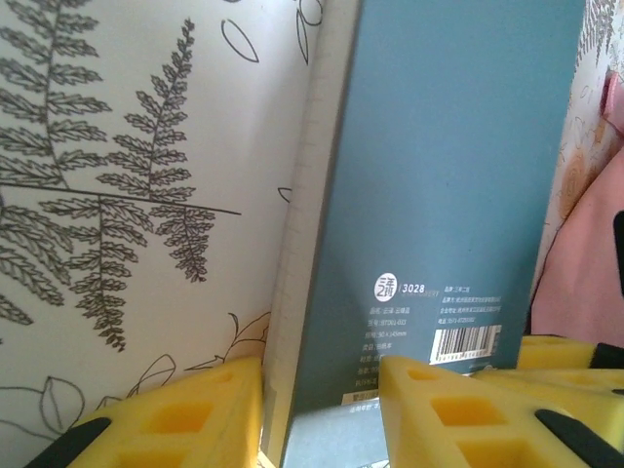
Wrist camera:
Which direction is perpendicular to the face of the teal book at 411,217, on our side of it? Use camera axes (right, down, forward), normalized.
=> [0.54, 0.16, -0.83]
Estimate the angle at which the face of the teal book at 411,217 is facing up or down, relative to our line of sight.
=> 11 deg down
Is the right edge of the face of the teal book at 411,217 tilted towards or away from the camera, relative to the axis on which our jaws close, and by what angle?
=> 34 deg away
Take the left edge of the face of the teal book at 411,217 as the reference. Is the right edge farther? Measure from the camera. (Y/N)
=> Y
